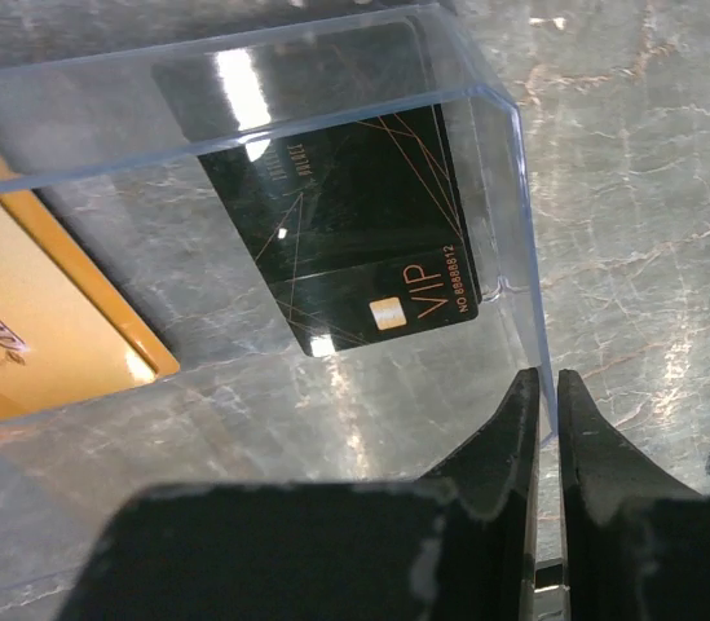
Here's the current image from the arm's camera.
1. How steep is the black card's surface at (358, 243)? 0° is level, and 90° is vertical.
3 deg
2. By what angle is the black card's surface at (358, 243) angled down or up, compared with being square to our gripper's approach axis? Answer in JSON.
{"direction": "up", "degrees": 12}
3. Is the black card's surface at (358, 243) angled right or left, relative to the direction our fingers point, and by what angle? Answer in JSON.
{"direction": "right", "degrees": 13}
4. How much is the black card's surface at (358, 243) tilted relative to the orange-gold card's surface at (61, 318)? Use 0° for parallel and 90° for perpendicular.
2 deg
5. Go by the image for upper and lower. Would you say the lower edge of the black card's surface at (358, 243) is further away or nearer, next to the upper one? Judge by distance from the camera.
further away
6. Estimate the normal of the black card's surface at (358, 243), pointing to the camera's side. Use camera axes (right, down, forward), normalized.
x=-0.04, y=0.61, z=-0.79
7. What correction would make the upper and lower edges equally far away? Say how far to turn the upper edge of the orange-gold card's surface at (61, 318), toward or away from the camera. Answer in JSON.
{"turn": "away", "degrees": 41}
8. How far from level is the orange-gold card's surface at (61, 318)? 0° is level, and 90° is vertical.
1 deg
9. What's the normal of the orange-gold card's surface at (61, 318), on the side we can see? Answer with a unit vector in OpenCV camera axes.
x=-0.01, y=0.62, z=-0.79
